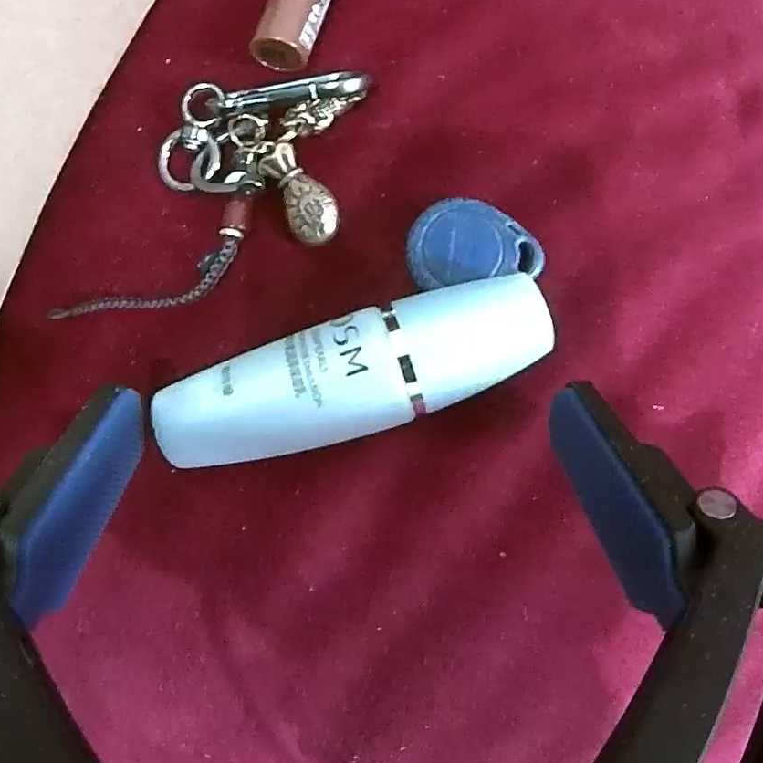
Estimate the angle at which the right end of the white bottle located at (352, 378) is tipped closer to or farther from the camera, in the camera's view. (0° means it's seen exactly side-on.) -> Closer by 5°
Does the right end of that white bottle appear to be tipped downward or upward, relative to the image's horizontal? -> Up
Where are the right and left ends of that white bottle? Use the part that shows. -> (548, 309) and (154, 435)
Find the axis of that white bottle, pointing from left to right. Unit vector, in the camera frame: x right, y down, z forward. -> (0.95, -0.31, -0.03)
